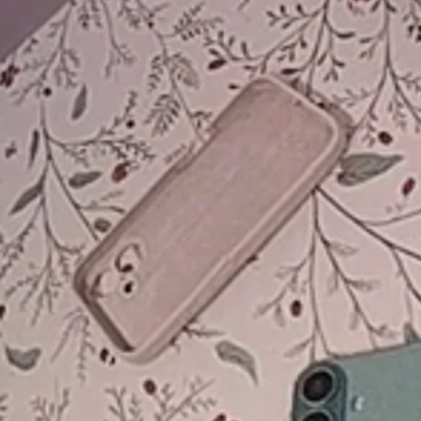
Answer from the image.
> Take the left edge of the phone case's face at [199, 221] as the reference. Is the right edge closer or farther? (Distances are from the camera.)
Closer.
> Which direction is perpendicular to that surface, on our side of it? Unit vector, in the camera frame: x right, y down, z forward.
x=-0.51, y=-0.45, z=-0.73
